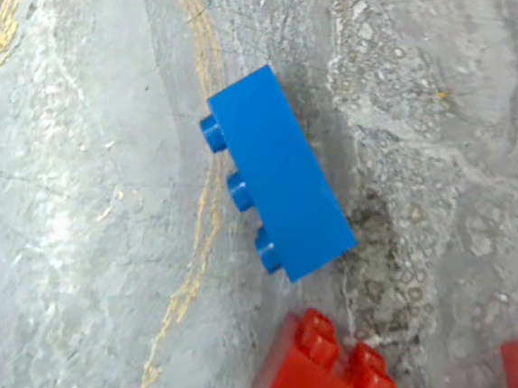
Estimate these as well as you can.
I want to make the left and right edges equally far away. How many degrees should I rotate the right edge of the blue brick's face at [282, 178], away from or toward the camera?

0 degrees

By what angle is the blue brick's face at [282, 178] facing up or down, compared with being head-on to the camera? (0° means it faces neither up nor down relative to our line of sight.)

down by 4 degrees

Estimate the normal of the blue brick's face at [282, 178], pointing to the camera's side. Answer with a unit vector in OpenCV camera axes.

[-0.04, 0.10, -0.99]

